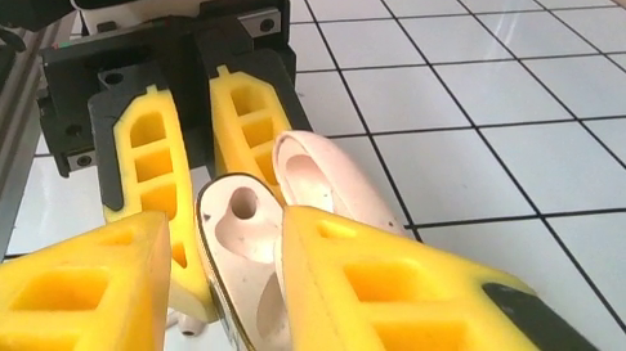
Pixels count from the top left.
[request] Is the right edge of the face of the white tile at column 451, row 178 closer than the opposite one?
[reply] no
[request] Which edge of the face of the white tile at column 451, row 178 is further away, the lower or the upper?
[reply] upper
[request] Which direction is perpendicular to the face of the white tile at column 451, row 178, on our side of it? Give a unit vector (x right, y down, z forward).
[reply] x=0.11, y=-0.68, z=-0.73
